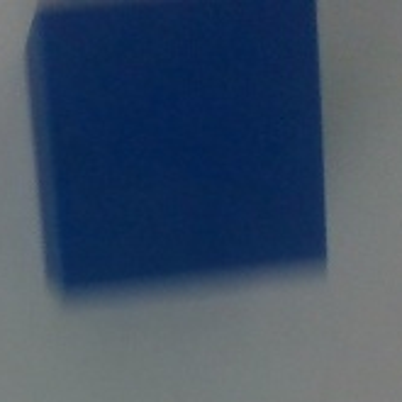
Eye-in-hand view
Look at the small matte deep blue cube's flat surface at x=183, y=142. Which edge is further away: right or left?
right
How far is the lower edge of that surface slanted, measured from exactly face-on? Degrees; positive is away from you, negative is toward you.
-6
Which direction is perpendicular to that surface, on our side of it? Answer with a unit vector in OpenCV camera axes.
x=0.21, y=-0.05, z=-0.98
